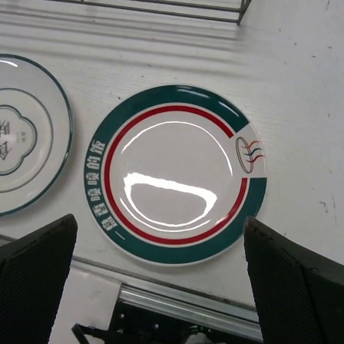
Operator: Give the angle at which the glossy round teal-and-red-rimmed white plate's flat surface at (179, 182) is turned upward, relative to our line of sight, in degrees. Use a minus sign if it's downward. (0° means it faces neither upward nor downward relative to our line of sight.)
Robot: 7
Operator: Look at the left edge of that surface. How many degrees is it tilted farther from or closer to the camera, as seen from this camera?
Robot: farther from the camera by 5 degrees
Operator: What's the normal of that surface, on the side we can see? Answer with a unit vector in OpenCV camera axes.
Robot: x=-0.12, y=-0.16, z=-0.98
